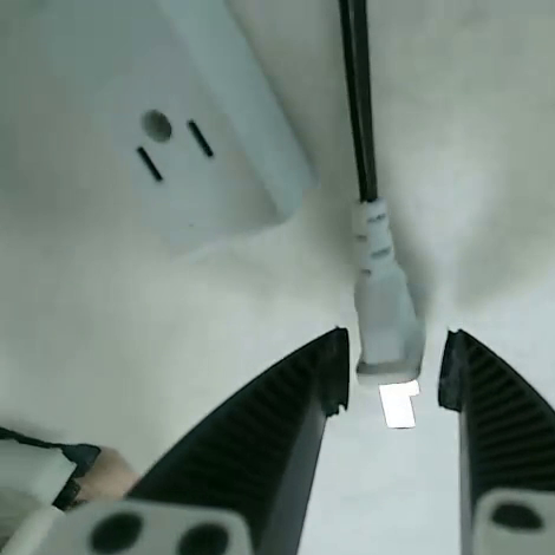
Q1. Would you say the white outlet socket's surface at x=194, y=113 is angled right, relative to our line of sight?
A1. no

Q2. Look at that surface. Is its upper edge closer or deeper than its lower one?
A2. closer

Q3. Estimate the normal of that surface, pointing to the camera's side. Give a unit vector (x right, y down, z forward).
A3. [-0.31, 0.51, -0.80]

